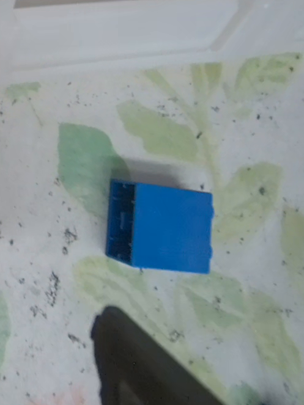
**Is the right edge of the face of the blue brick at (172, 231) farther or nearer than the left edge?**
Farther

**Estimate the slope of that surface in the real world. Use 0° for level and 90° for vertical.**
3°

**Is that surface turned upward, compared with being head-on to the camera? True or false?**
False

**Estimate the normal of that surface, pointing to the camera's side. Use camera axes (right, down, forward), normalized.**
[0.64, 0.11, -0.76]

